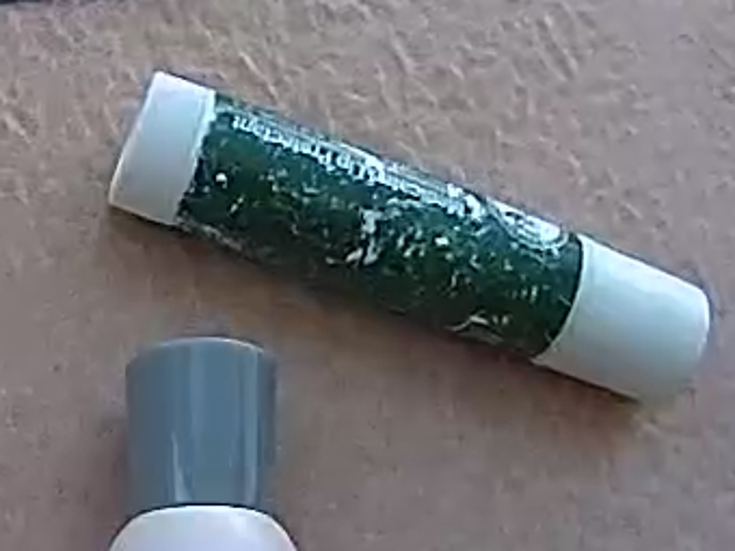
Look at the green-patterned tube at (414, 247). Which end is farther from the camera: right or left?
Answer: right
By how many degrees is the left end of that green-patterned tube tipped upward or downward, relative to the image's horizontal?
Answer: up by 21°
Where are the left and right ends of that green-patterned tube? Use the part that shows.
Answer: (124, 136) and (702, 363)
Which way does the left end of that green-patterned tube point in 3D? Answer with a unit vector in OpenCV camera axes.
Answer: x=-0.91, y=-0.35, z=-0.24
